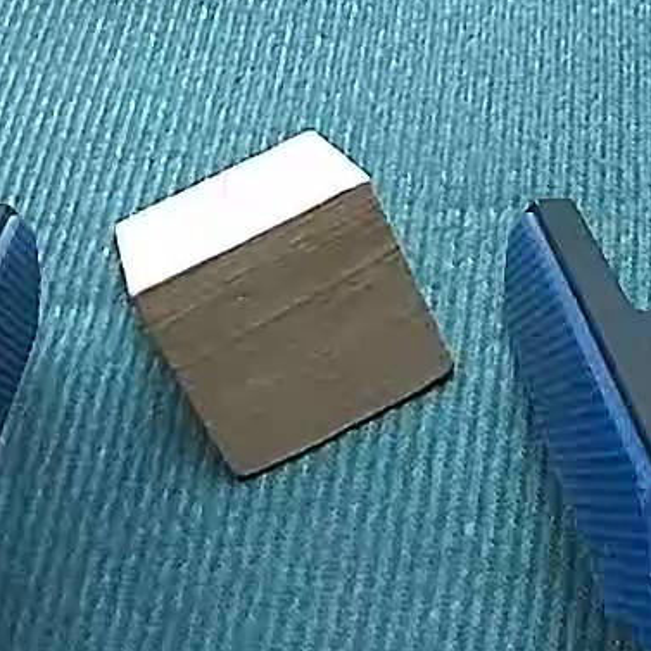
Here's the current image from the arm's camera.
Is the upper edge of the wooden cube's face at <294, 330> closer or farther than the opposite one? Closer
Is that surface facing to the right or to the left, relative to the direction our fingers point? Right
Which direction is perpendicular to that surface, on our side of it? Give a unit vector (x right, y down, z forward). (0.23, 0.43, -0.87)
